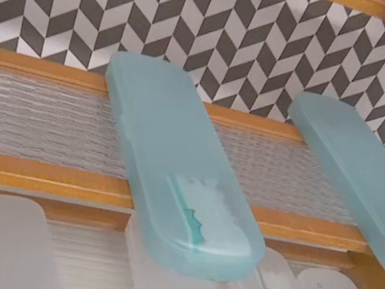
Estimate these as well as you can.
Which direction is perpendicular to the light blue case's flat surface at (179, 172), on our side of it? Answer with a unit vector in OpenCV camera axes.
(0.37, -0.77, -0.51)
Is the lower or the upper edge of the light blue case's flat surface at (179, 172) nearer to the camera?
the lower edge
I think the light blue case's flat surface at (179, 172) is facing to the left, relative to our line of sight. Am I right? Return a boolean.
false
